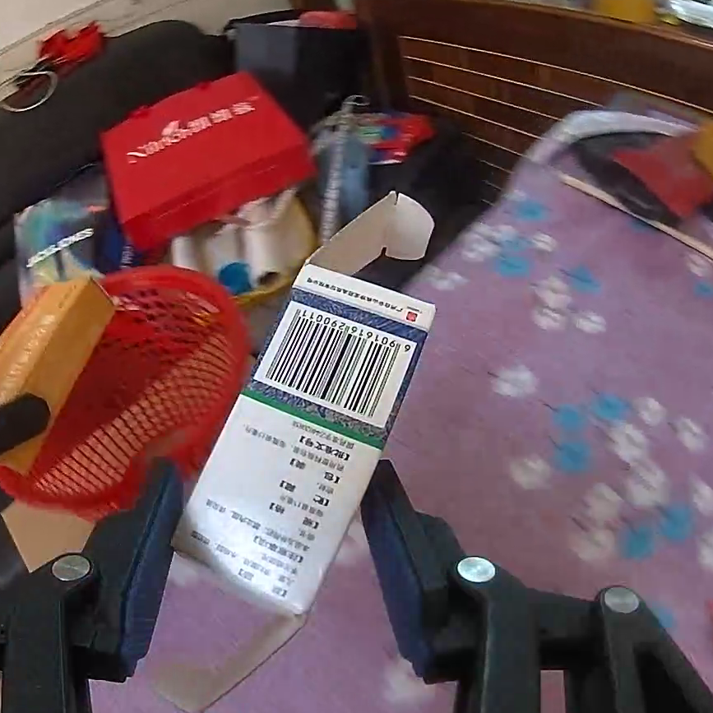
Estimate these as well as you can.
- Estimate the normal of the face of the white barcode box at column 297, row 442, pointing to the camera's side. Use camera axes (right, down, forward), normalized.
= x=-0.01, y=-0.36, z=-0.93
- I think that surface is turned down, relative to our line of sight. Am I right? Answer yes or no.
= no
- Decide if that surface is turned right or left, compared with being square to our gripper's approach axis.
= left
